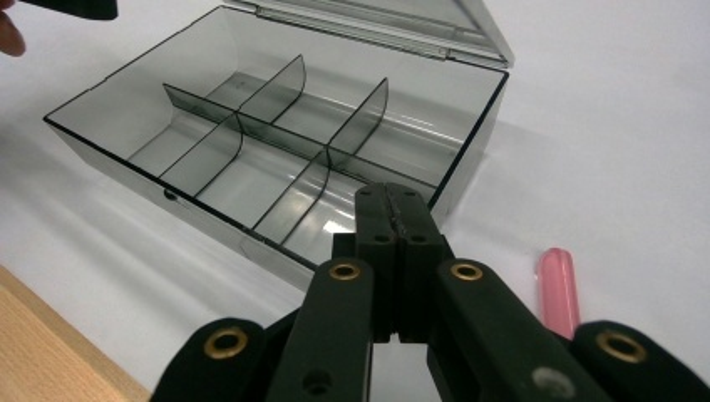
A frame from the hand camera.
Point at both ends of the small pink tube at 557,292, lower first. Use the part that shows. 562,338 and 553,248
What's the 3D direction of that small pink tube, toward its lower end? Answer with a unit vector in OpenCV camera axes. (-0.20, 0.83, -0.53)
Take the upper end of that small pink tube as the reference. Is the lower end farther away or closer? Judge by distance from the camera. Closer
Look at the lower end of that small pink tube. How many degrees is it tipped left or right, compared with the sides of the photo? 6 deg right
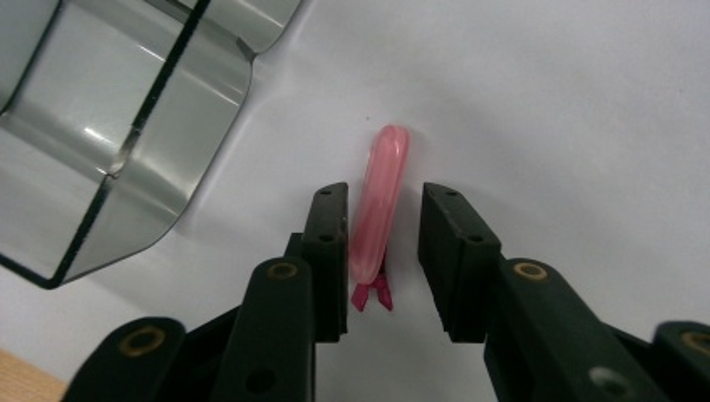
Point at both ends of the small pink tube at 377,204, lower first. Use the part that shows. 360,283 and 394,125
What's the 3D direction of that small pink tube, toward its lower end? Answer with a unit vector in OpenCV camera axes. (-0.21, 0.98, 0.02)
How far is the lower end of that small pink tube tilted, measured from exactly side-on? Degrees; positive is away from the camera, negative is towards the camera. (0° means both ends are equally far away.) 1
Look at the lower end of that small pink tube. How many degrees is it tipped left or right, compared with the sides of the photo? 12 deg left
